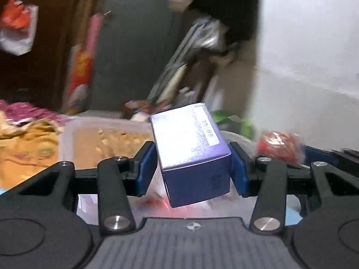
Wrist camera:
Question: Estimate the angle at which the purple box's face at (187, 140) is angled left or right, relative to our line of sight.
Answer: left by 7 degrees

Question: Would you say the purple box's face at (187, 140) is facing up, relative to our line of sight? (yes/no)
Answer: yes

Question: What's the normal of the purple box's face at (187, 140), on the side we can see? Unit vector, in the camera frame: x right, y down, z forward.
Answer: x=-0.12, y=-0.68, z=-0.72

